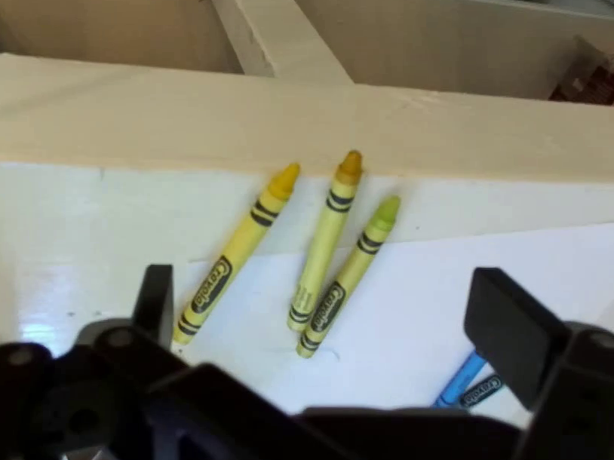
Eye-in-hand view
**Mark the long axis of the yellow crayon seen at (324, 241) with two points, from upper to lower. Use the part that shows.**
(355, 150) and (294, 330)

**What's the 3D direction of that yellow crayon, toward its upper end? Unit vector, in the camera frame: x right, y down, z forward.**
[0.21, -0.72, -0.66]

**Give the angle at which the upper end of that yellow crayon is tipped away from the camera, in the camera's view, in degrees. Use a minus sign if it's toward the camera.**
-44

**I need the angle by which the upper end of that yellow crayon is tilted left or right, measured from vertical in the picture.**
19° right.

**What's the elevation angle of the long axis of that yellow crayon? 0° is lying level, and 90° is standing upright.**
0°.

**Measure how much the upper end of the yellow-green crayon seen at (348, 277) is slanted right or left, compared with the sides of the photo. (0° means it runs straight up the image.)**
32° right.

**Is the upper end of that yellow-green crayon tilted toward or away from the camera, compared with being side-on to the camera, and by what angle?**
38° toward.

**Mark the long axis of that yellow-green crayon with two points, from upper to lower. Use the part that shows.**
(398, 196) and (300, 356)

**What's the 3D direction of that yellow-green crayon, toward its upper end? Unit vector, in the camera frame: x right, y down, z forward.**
[0.36, -0.73, -0.57]

